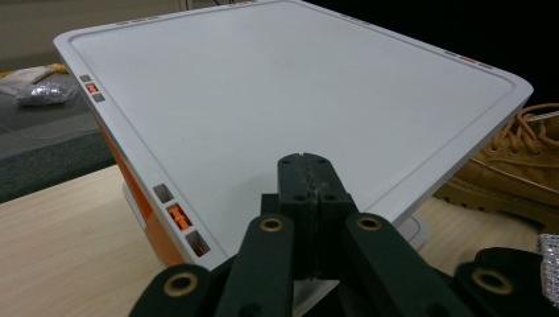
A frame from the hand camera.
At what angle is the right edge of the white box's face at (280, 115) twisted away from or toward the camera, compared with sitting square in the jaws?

away by 3°

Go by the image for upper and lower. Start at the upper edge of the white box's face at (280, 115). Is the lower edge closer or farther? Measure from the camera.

closer

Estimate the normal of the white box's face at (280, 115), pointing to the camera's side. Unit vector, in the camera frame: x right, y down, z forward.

[0.05, -0.73, -0.68]

